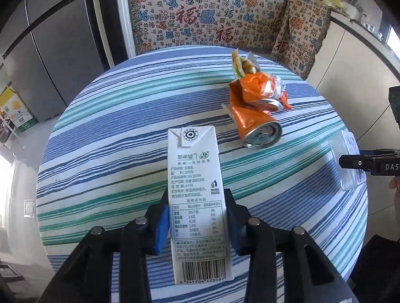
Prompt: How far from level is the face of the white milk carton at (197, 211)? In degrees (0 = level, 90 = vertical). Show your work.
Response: Normal (right, down, forward): x=0.03, y=-0.48, z=-0.87
Up: x=0.08, y=-0.51, z=-0.86
Result: 3 deg.

